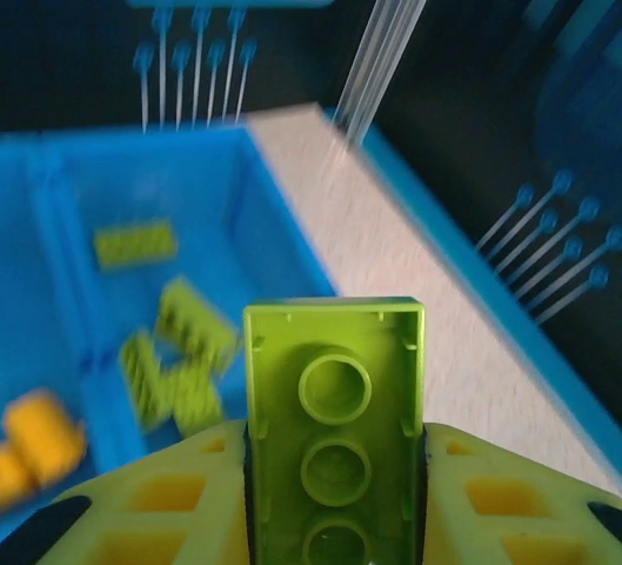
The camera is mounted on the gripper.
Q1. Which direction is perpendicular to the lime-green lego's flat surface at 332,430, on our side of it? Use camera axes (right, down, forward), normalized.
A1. (-0.02, 0.03, -1.00)

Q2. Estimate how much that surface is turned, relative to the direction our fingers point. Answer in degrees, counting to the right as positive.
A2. 3

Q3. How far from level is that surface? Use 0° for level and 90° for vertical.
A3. 40°

